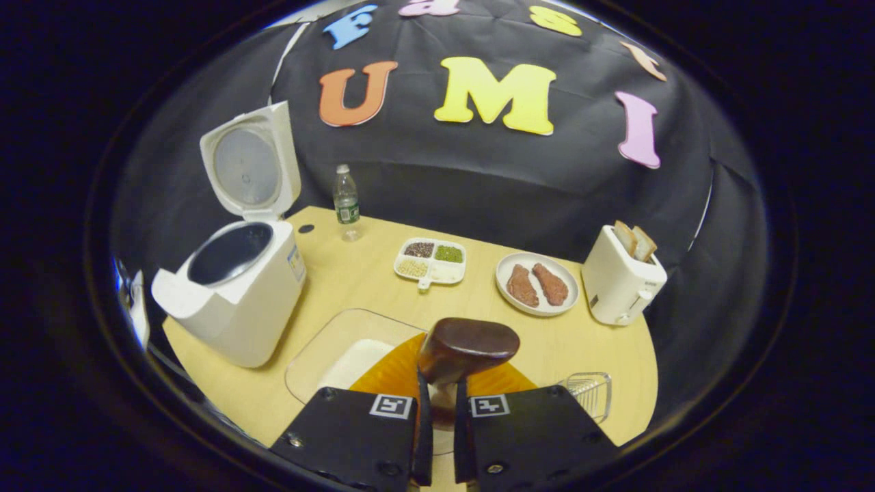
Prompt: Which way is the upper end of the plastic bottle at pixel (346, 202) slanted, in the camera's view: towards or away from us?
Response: Towards

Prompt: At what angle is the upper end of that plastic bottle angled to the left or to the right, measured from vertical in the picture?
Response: Left by 7 degrees

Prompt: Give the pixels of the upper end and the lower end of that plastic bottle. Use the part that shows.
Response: (342, 164) and (352, 241)

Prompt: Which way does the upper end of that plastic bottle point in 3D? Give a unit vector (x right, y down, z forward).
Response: x=0.01, y=-0.90, z=-0.43

